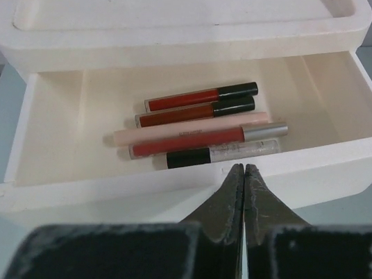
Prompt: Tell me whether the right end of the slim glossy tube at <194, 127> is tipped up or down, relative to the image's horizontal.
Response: Up

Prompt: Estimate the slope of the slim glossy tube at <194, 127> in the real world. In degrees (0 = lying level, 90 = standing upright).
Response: 0°

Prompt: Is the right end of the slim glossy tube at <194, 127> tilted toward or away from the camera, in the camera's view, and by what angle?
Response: Away from the camera by 2°

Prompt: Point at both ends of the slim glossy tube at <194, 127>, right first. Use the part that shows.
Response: <268, 116> and <113, 139>

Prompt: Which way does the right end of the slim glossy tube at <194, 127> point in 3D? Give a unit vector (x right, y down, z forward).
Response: [0.99, -0.16, 0.00]

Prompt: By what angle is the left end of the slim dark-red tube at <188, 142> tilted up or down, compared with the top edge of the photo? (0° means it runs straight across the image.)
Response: Down by 9°

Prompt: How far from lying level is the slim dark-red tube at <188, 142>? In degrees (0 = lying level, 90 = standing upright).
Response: 1°

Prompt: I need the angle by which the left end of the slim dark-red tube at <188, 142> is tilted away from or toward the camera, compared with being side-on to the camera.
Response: 0°

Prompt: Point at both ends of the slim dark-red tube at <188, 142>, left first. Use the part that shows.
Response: <129, 151> and <243, 133>

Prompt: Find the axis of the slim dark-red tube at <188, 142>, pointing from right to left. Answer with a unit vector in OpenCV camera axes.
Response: [-0.99, 0.16, 0.01]

